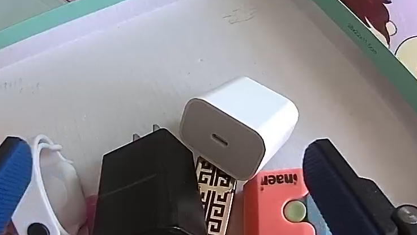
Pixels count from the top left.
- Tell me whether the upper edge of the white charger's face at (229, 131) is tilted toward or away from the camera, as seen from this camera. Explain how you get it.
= Normal (right, down, forward): x=-0.52, y=0.34, z=-0.78
Result: toward the camera
